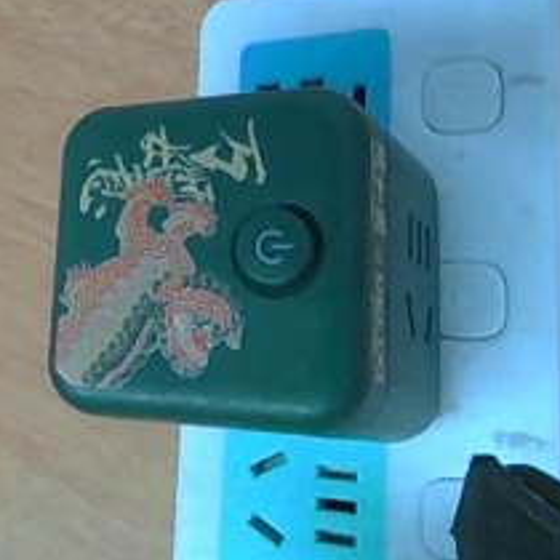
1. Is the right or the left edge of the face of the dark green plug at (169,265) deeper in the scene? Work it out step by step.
Normal (right, down, forward): x=-0.32, y=-0.14, z=-0.94
Result: Left
